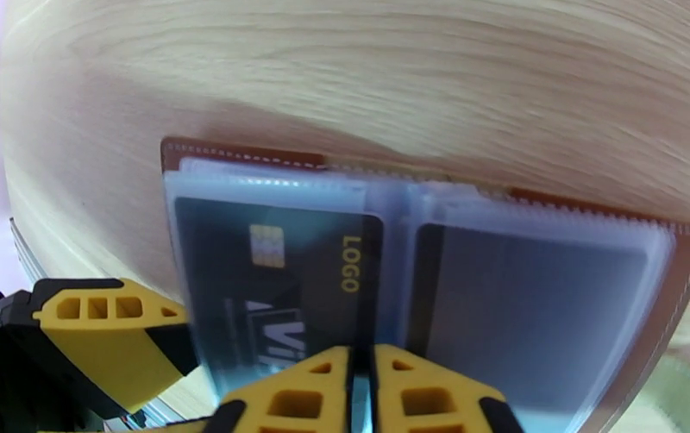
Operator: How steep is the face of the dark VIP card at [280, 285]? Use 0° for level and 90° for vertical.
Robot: 14 degrees
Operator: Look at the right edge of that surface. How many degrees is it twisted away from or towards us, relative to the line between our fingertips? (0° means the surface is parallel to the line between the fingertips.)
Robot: towards by 9 degrees
